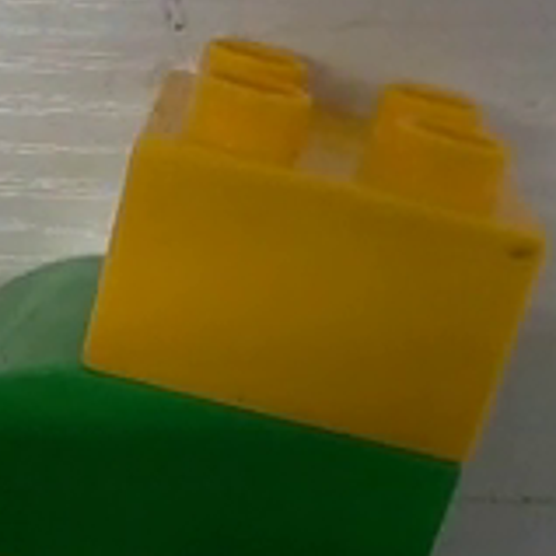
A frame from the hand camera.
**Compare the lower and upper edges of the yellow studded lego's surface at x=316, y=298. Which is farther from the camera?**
the lower edge

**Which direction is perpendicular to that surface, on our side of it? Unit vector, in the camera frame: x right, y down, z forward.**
x=-0.01, y=0.28, z=-0.96

